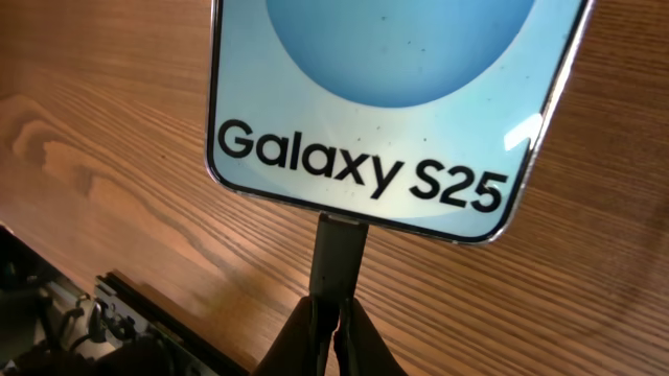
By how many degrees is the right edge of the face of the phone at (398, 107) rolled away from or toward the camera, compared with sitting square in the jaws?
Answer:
Toward by 9 deg
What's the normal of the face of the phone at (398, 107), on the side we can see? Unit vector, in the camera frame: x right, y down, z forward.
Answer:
x=-0.15, y=0.29, z=-0.95
